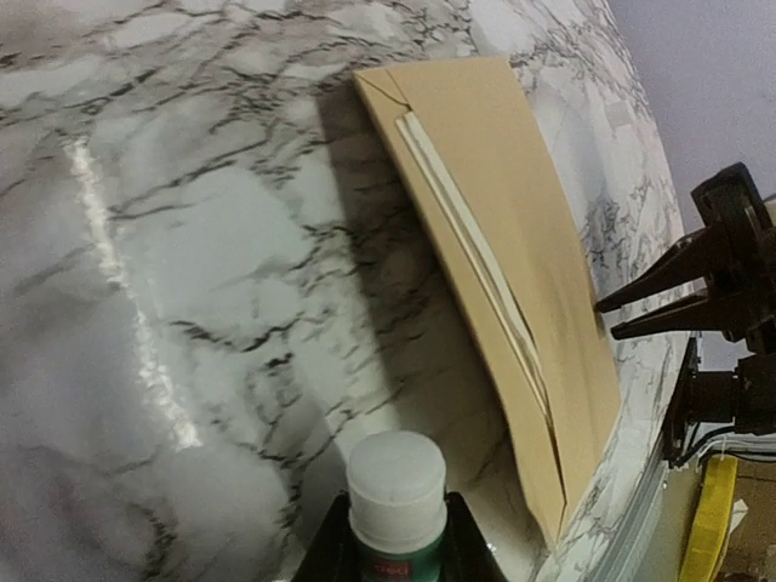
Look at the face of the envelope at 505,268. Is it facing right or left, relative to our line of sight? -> Right
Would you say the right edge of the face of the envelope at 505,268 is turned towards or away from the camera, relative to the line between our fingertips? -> Away
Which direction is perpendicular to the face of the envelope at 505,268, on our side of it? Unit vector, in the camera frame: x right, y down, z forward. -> [0.64, -0.10, -0.76]
